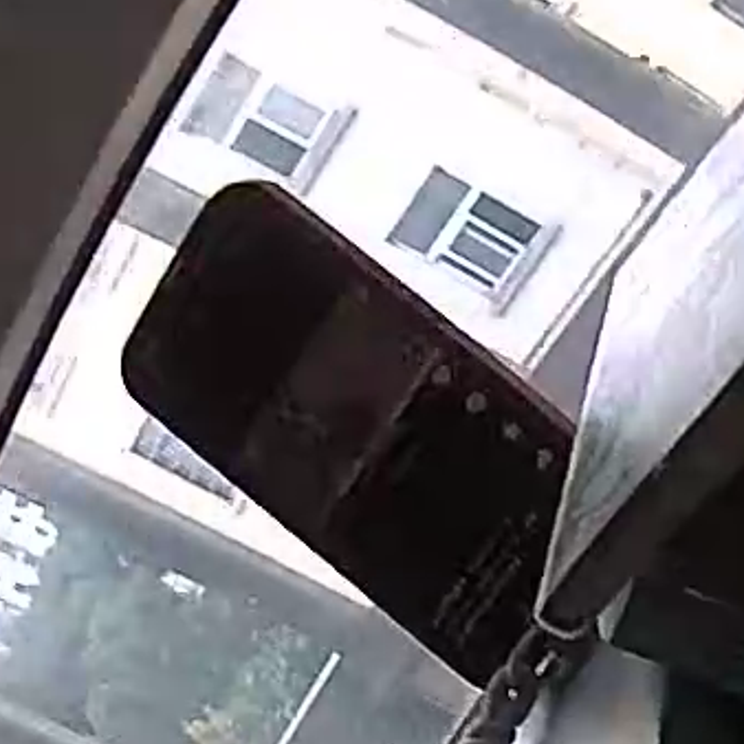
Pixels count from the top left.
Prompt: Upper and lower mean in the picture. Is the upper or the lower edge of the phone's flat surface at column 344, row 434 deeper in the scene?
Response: Lower.

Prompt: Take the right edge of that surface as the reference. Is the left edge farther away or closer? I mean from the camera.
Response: Farther away.

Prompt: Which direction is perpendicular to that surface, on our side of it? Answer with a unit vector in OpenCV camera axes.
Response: x=-0.48, y=0.12, z=-0.87

